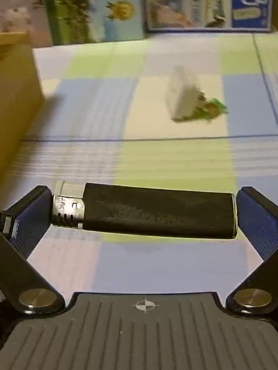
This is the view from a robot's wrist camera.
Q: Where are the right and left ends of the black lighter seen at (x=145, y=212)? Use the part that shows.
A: (x=238, y=217) and (x=52, y=201)
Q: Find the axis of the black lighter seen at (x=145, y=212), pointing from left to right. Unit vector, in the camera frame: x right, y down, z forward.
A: x=1.00, y=0.09, z=-0.03
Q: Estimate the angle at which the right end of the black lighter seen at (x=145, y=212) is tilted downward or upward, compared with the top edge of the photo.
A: Down by 5 degrees
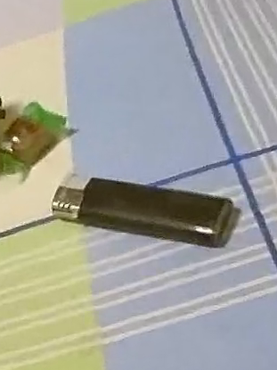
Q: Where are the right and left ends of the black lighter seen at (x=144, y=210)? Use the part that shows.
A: (x=235, y=225) and (x=53, y=194)
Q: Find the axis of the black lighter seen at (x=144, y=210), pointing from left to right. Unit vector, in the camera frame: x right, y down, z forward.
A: x=0.89, y=0.14, z=-0.43
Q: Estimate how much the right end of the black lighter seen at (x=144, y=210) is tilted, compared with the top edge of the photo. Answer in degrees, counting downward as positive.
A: 10
